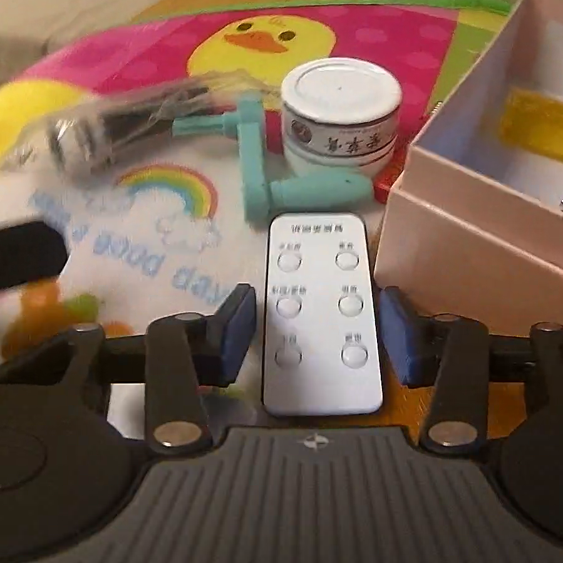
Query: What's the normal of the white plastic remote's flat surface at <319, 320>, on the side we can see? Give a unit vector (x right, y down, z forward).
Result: [-0.05, -0.56, -0.83]
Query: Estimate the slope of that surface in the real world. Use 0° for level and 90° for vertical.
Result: 1°
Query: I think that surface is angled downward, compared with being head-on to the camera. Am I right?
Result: No
